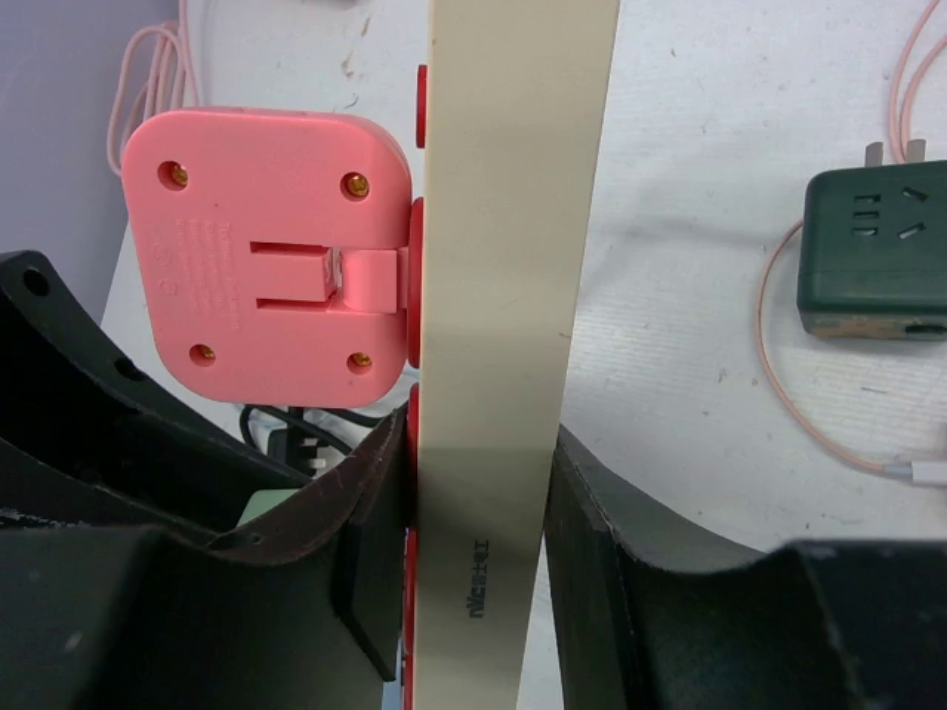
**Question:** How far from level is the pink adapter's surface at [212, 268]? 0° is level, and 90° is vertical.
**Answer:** 46°

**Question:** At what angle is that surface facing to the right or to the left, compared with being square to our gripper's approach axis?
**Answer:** 0°

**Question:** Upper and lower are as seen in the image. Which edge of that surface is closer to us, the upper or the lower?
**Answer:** upper

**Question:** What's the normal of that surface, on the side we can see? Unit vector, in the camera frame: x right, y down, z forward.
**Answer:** x=-0.03, y=0.43, z=-0.90

